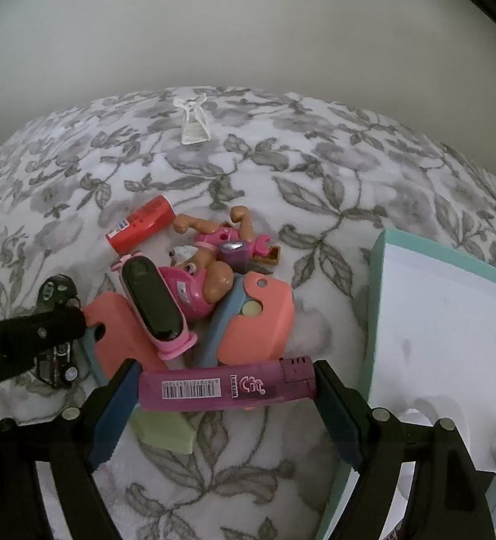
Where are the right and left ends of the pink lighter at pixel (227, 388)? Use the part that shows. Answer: (315, 376) and (138, 392)
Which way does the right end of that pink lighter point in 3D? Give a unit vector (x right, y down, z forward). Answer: x=0.99, y=-0.11, z=0.07
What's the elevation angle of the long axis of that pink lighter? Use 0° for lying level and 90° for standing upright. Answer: 2°
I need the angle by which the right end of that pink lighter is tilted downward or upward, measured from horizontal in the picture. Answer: up by 5°
